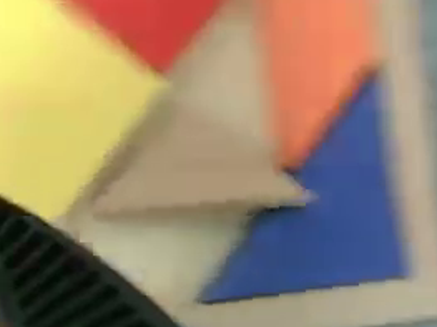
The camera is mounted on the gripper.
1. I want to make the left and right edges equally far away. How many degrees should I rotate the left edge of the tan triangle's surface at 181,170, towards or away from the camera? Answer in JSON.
{"turn": "away", "degrees": 13}
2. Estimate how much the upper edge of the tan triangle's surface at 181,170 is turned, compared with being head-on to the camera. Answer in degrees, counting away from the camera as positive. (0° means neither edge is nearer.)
1
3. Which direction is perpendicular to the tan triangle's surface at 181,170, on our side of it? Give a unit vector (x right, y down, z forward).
x=0.27, y=-0.03, z=-0.96
